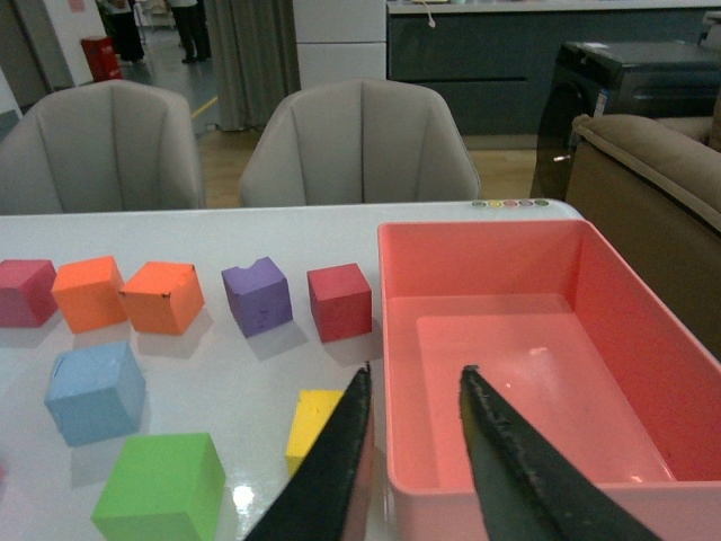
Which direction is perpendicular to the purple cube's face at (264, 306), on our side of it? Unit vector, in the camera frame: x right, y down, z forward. [0.51, 0.49, -0.70]
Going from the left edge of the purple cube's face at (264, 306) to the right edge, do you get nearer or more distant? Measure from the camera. more distant
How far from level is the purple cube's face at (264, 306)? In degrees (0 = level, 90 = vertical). 87 degrees
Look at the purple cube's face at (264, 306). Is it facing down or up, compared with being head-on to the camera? down
